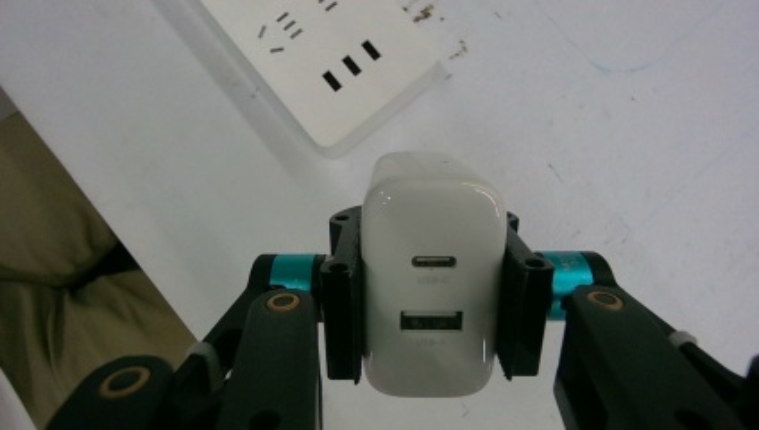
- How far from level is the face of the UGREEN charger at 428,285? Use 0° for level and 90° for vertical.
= 16°.
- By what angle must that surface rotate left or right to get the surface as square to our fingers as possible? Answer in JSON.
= {"turn": "right", "degrees": 1}
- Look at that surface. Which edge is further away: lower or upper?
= Lower.
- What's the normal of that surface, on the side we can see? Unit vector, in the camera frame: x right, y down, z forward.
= (0.00, 0.23, -0.97)
